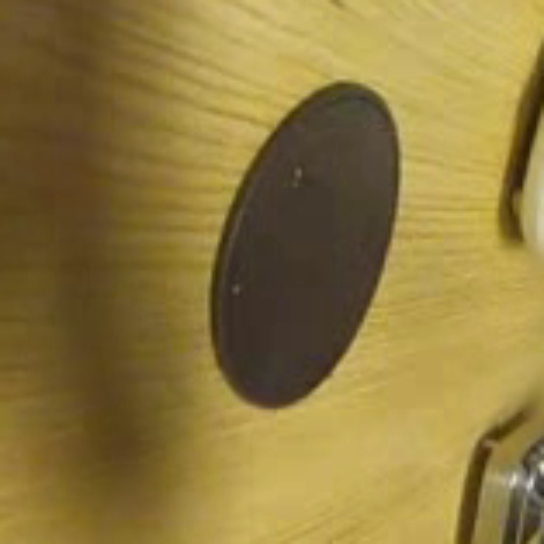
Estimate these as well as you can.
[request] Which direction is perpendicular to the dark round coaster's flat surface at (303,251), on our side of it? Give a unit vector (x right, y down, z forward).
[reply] x=0.83, y=0.31, z=-0.47
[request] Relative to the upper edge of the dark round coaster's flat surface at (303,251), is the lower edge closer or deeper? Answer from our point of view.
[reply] deeper
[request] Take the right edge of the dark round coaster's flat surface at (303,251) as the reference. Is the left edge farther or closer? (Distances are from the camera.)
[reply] closer
